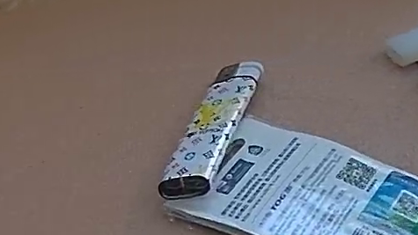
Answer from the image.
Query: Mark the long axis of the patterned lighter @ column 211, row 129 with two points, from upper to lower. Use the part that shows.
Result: column 252, row 59 and column 176, row 203
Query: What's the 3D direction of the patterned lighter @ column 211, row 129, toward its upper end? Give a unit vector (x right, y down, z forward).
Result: [0.31, -0.59, 0.75]
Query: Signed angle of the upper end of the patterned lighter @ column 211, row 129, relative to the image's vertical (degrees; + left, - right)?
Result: -28
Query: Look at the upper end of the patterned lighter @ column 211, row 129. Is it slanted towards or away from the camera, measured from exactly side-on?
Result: Away
